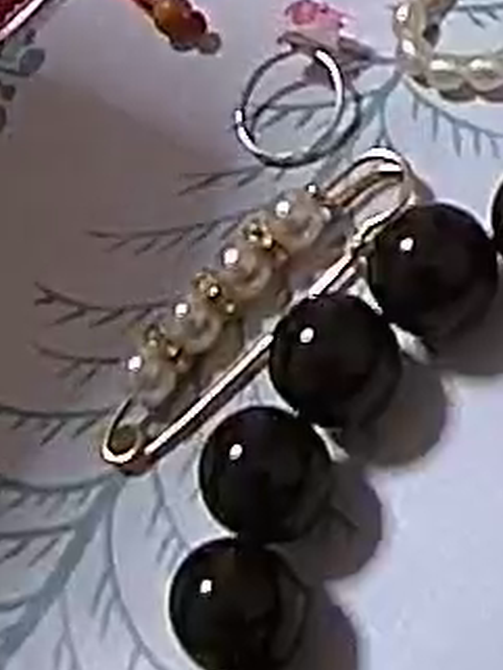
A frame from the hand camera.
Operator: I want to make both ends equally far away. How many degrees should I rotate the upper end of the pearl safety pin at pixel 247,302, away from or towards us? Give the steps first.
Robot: Ends: upper 397,149; lower 103,460
Axis, lower to upper (right, down, forward): x=0.70, y=-0.71, z=0.02
Result: Turn it towards us by 2 degrees
